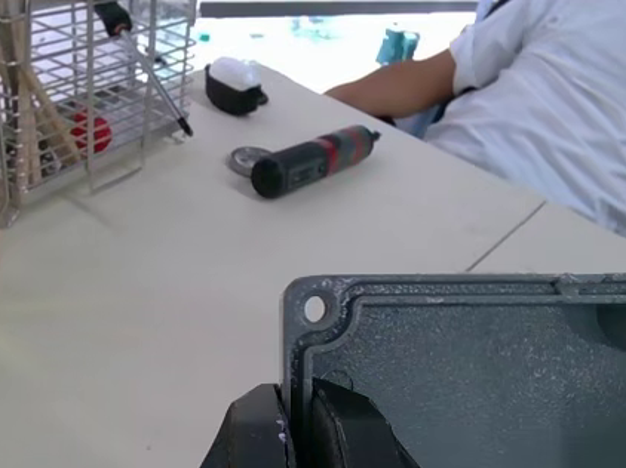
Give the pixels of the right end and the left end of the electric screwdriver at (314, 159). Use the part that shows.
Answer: (379, 132) and (253, 184)
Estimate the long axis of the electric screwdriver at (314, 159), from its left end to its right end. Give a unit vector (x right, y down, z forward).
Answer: x=0.58, y=-0.31, z=0.75
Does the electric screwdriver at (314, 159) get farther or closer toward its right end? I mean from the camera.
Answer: farther
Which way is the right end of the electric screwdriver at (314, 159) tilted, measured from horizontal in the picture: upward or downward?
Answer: up
